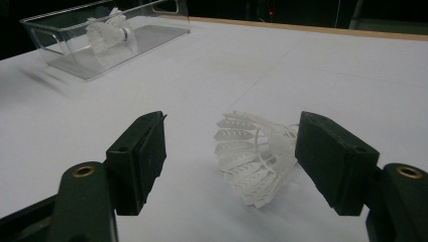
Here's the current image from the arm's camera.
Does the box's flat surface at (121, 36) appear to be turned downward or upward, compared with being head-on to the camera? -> Down
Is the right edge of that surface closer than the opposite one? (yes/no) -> No
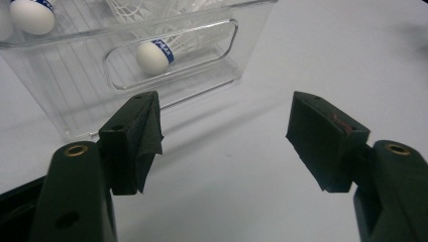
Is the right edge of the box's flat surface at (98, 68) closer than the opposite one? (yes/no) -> No
